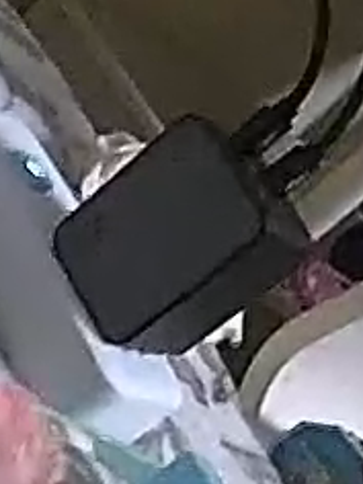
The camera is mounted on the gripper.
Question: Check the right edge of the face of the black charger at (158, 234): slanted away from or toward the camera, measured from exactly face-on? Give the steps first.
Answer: Normal (right, down, forward): [-0.46, -0.11, -0.88]
Result: Toward.

